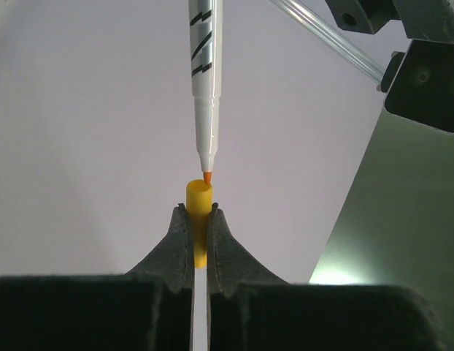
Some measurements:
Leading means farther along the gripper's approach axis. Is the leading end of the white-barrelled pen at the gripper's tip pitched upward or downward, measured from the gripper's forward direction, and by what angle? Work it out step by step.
Ends: upper <206, 0>; lower <207, 183>
Axis, lower to upper (right, down, forward): x=0.03, y=-0.82, z=-0.57
Fingers: x=-0.05, y=-0.78, z=0.63
Result: 74 deg upward
